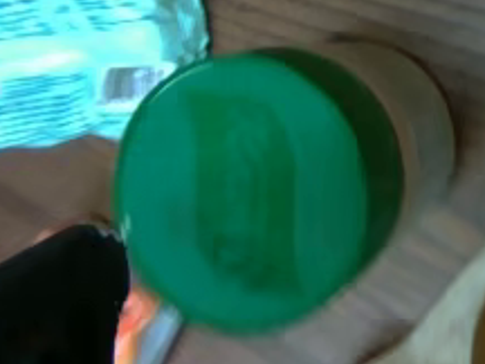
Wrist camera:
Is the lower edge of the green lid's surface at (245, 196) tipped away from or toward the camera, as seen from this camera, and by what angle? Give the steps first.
Normal (right, down, forward): [-0.47, 0.20, -0.86]
Result: away by 15°

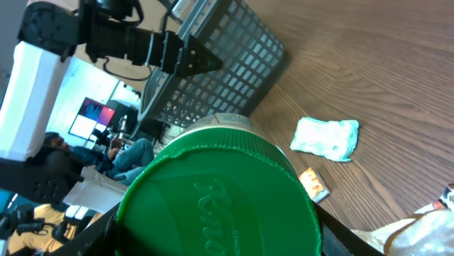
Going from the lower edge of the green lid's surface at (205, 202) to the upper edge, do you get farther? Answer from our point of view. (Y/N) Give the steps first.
Normal (right, down, forward): [0.06, 0.15, -0.99]
Result: N

